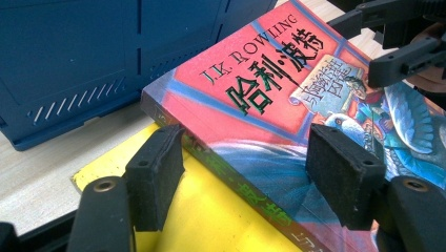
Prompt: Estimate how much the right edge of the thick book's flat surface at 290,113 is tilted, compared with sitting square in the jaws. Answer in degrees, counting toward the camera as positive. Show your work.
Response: Normal (right, down, forward): x=0.25, y=-0.46, z=-0.85
Line between the fingertips: x=1.00, y=0.00, z=0.00
Result: -15

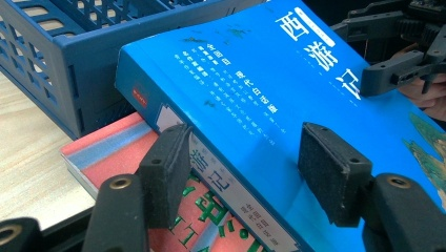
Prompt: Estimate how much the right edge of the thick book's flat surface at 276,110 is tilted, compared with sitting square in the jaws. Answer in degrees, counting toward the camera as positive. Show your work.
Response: Normal (right, down, forward): x=0.36, y=-0.50, z=-0.79
Line between the fingertips: x=1.00, y=0.00, z=0.00
Result: -21

